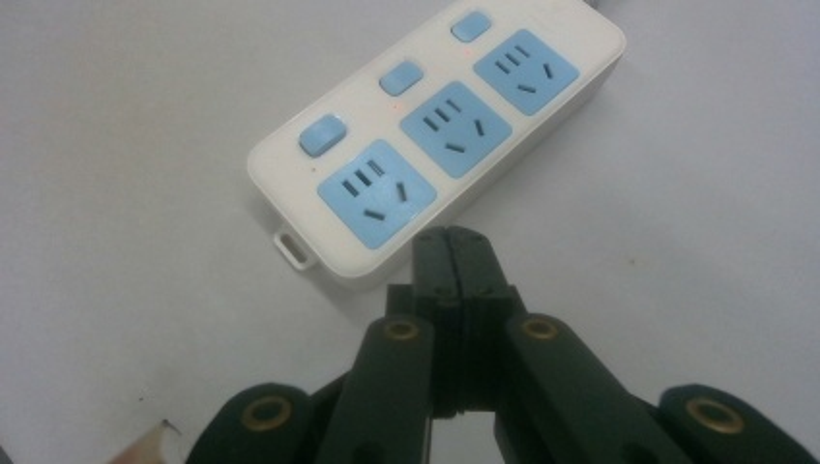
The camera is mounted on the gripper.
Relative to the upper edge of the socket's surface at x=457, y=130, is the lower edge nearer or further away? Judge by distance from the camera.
Nearer.
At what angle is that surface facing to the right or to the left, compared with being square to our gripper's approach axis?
0°.
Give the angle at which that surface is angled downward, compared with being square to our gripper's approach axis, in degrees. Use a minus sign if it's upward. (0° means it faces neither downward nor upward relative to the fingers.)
-37
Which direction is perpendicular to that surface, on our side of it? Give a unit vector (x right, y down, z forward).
[0.01, -0.32, -0.95]
